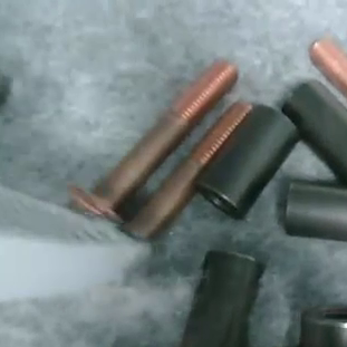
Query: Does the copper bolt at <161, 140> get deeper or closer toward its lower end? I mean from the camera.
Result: Closer.
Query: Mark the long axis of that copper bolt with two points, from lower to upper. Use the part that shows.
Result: <88, 218> and <232, 63>
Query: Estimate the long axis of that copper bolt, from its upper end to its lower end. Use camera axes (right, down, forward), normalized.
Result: [-0.64, 0.75, -0.18]
